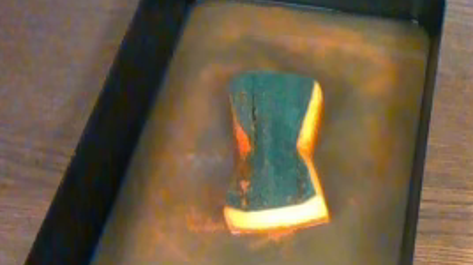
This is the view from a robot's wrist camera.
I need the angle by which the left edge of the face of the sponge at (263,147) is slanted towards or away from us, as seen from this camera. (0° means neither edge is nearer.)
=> 12 degrees away.
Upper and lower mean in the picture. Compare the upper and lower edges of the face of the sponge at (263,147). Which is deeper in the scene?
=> Upper.
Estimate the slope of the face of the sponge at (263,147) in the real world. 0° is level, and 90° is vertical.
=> 2 degrees.
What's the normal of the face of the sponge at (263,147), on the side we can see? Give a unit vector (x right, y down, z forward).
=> [-0.21, -0.52, -0.83]
